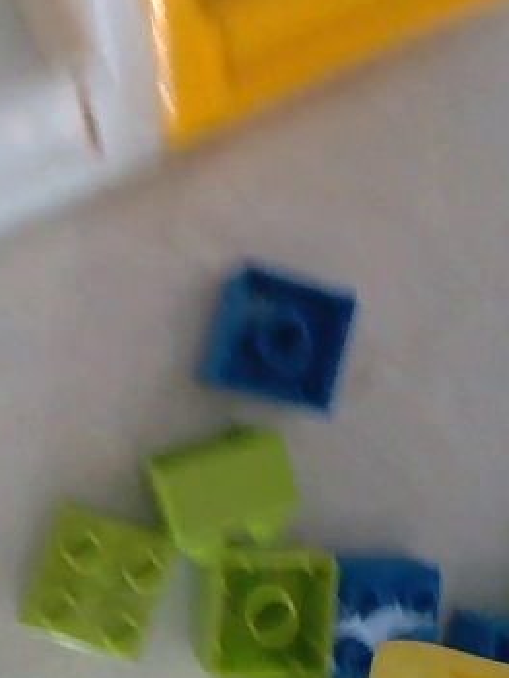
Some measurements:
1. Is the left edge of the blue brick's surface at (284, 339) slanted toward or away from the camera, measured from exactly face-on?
toward the camera
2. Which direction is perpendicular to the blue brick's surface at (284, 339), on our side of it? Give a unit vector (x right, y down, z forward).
[0.29, -0.03, -0.96]
